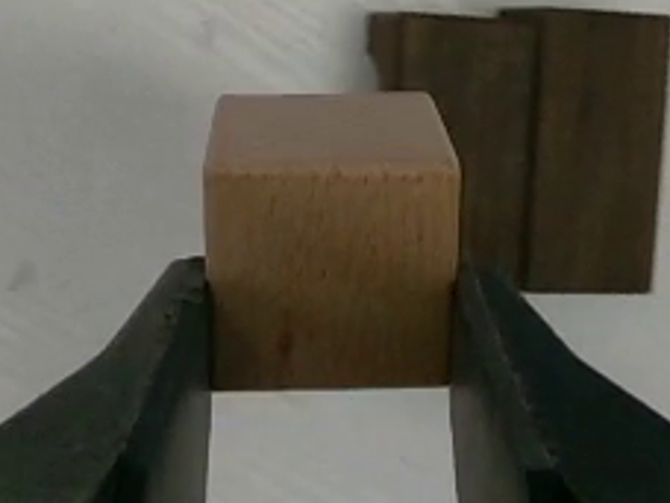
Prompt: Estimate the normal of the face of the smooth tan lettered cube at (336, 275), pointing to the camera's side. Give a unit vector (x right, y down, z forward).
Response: (0.04, 0.37, -0.93)

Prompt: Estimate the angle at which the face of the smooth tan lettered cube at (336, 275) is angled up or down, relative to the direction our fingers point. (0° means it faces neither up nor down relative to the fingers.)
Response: Up by 35°

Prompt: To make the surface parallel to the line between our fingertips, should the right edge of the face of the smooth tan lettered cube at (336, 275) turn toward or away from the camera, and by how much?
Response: Turn it toward the camera by 4°

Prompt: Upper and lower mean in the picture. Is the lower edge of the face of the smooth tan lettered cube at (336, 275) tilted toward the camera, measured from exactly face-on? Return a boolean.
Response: False

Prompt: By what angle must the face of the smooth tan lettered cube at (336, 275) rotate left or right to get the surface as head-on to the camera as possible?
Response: Turn it left by 3°

